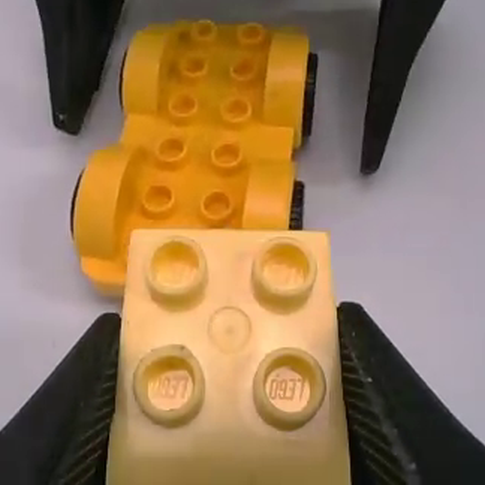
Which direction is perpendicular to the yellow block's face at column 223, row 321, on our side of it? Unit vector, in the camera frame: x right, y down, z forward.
(-0.01, -0.34, -0.94)
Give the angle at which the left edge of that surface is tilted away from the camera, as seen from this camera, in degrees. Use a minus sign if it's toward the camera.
2
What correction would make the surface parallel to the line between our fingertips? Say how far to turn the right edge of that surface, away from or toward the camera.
turn it 2 deg away from the camera
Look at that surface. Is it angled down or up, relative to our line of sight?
up
